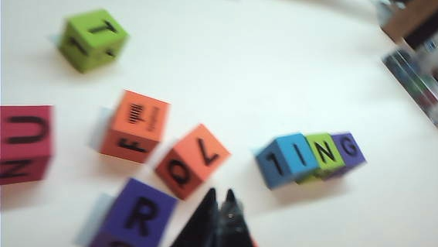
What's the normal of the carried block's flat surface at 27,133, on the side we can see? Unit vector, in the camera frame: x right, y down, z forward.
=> [0.44, -0.49, -0.75]
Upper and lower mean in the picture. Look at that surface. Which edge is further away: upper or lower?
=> upper
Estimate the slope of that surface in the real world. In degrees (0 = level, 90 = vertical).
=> 1°
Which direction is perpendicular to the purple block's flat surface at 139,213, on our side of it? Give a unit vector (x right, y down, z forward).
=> [0.44, -0.50, -0.74]
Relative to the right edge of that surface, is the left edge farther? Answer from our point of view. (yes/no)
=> no
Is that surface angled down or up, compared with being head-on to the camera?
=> up
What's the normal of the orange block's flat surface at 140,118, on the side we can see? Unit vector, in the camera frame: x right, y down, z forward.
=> [0.44, -0.50, -0.75]
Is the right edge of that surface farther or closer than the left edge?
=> farther
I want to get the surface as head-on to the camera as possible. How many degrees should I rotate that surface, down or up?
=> turn it 32° down
